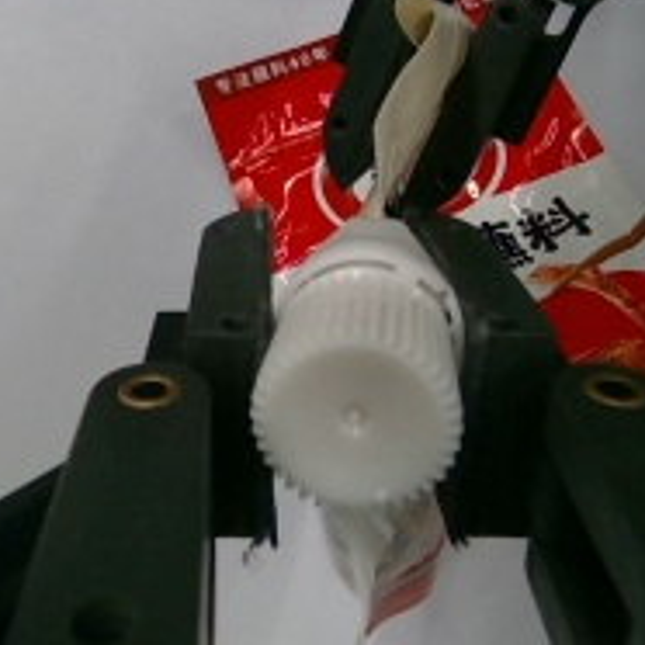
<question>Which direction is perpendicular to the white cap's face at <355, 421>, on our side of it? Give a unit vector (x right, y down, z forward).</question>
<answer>(0.00, 0.28, -0.96)</answer>
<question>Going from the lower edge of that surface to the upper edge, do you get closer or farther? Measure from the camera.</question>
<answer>Closer.</answer>
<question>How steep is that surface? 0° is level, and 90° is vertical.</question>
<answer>37°.</answer>
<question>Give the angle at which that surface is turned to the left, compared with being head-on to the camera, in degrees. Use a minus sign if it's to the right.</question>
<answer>-2</answer>
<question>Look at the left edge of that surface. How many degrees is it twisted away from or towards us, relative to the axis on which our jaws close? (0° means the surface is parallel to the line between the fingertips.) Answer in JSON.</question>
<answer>{"direction": "away", "degrees": 5}</answer>
